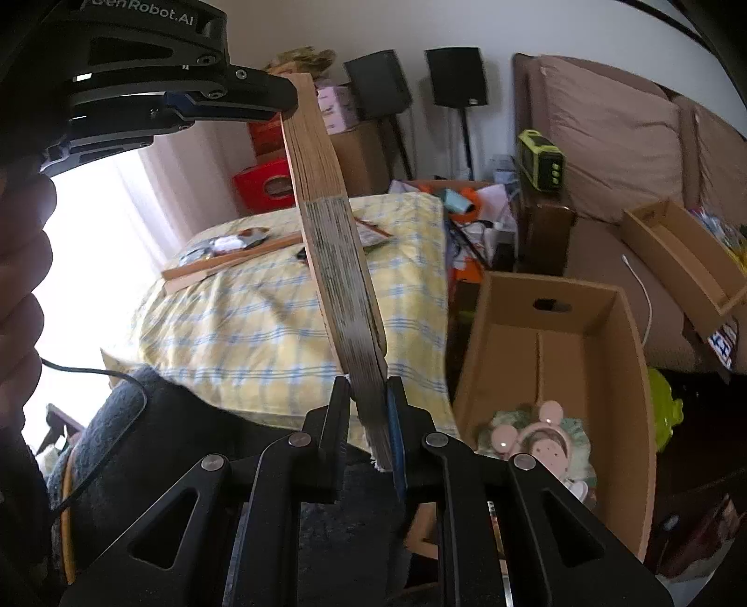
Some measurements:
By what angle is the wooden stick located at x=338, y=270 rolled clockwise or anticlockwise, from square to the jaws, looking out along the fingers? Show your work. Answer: Ends: upper x=290, y=74; lower x=393, y=468
Axis, lower to upper (right, down, forward): [-0.25, -0.97, -0.07]
Fingers: [-0.03, -0.24, 0.97]
Result: Anticlockwise by 15°
